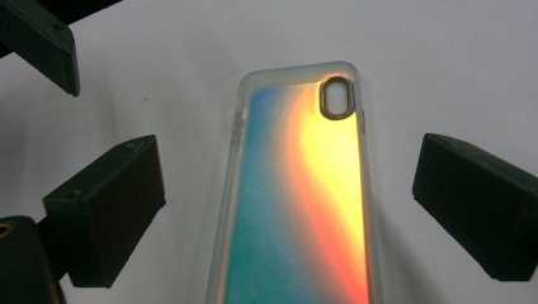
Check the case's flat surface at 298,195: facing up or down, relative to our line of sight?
Up.

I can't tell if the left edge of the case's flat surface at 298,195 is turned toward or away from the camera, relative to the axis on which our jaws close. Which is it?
Away from the camera.

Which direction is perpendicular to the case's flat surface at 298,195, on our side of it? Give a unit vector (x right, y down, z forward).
(-0.20, -0.48, -0.85)

